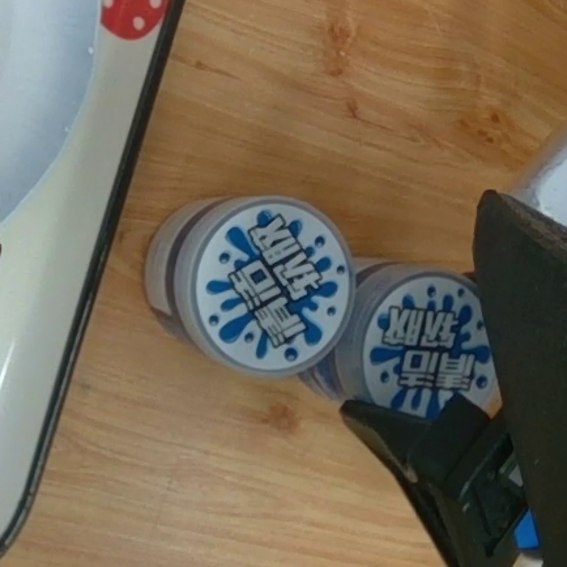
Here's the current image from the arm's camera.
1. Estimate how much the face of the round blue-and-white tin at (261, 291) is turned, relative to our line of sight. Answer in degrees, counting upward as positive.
-5
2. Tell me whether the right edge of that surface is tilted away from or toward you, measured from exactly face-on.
away from me
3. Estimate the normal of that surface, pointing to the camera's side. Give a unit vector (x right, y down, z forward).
(0.36, 0.07, -0.93)
